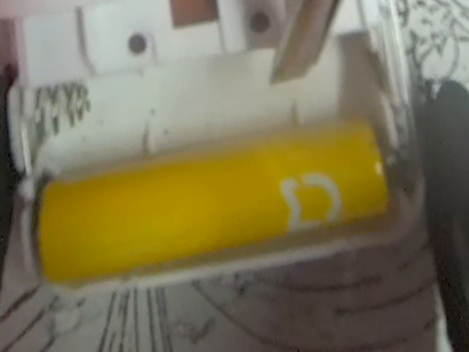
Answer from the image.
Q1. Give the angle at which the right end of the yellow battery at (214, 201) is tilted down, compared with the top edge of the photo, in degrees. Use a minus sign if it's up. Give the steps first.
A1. Ends: right (382, 158); left (37, 246)
Result: -14

